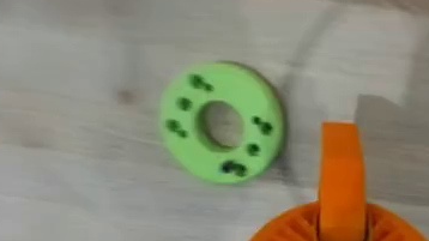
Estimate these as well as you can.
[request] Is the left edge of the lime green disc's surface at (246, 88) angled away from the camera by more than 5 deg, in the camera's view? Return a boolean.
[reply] true
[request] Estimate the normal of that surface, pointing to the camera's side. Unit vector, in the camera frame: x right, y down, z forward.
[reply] x=-0.33, y=0.17, z=-0.93
